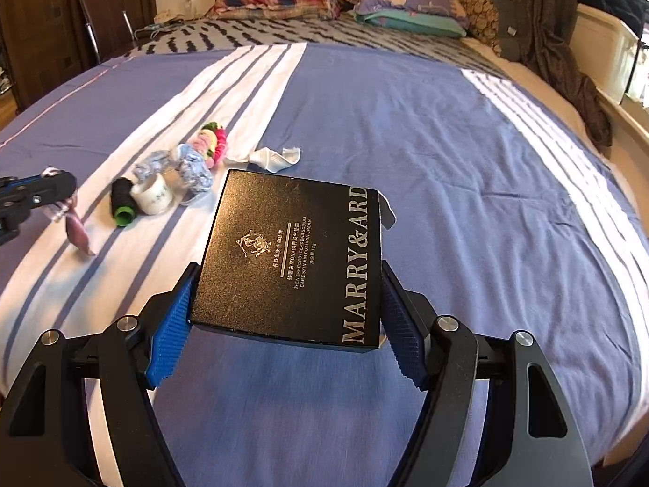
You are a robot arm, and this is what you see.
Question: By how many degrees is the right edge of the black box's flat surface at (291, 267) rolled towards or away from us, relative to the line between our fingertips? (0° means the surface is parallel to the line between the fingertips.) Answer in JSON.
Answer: {"direction": "away", "degrees": 2}

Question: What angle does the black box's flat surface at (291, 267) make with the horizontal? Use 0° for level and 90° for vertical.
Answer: 15°

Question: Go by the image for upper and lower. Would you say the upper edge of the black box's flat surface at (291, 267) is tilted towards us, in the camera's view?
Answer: No

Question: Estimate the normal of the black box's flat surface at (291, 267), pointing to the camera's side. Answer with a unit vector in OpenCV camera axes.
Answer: (0.16, -0.42, -0.89)

